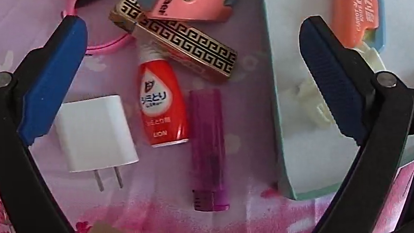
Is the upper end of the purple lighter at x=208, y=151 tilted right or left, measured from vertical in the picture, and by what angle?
Left by 2°
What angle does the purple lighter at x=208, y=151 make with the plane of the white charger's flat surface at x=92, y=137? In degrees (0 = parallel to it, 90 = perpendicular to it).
2°
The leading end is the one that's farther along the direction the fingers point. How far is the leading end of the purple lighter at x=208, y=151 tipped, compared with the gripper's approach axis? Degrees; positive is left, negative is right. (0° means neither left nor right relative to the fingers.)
2
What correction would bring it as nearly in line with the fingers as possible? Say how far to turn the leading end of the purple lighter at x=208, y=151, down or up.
Turn it down by 35°
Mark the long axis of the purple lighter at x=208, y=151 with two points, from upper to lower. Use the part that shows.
x=205, y=89 and x=210, y=211
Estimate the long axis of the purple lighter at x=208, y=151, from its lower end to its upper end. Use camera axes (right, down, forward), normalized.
[-0.05, -1.00, 0.08]
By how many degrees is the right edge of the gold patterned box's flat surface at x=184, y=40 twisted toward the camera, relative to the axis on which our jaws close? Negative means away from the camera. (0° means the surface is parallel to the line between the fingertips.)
-21
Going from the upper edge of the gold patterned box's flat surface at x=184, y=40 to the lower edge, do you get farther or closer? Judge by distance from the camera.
Closer
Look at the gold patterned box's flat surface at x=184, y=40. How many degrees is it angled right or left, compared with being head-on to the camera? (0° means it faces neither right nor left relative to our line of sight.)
Right by 23°
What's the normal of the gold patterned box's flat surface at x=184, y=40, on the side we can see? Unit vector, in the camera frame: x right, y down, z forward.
[0.41, -0.19, -0.89]
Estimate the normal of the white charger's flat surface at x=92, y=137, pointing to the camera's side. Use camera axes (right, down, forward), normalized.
[0.20, -0.06, -0.98]
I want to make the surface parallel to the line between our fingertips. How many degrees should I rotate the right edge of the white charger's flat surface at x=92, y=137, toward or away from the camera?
Turn it toward the camera by 8°
